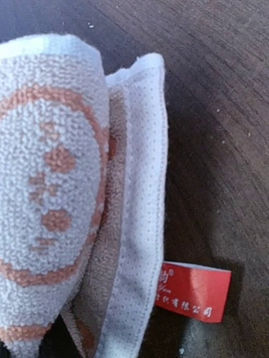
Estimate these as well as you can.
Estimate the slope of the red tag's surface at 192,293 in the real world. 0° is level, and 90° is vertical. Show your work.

Normal (right, down, forward): x=-0.56, y=-0.13, z=-0.82
Up: x=-0.54, y=-0.13, z=-0.83
Result: 1°

